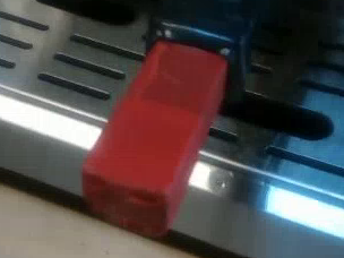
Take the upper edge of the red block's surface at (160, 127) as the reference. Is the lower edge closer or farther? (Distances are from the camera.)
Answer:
closer
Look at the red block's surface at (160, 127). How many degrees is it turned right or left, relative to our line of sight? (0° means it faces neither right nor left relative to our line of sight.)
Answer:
right by 3 degrees
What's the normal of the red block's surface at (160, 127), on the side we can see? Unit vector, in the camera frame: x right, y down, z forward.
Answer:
(0.05, -0.71, -0.70)
